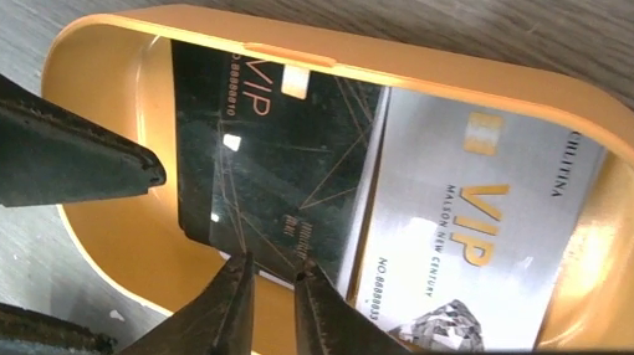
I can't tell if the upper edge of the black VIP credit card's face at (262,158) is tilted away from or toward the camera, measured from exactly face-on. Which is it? Toward.
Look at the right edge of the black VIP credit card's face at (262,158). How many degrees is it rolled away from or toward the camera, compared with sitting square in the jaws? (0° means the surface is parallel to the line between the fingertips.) Toward by 30 deg.
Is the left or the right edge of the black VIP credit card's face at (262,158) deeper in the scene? Left.
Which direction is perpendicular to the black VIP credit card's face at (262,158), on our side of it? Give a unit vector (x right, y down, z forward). (-0.45, 0.37, -0.81)
